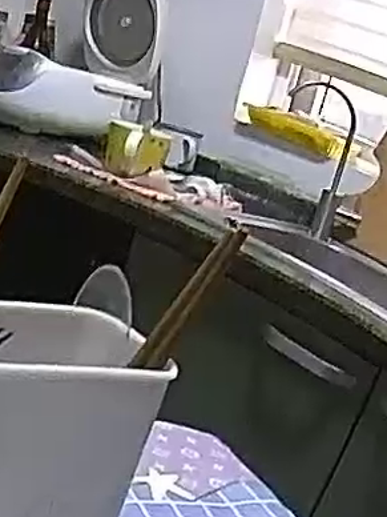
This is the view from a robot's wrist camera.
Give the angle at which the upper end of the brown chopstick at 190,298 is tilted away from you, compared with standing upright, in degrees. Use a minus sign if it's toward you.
10
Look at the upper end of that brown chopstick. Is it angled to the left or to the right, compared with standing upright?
To the right.
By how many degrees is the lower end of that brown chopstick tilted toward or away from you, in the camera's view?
Away from me by 4°.
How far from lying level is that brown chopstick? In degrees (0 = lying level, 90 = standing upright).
71°.
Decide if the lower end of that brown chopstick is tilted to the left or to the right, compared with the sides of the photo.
To the left.
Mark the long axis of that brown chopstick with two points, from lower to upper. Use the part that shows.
139,371 and 241,226
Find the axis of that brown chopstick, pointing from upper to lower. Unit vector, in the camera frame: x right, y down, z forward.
x=-0.56, y=0.83, z=0.02
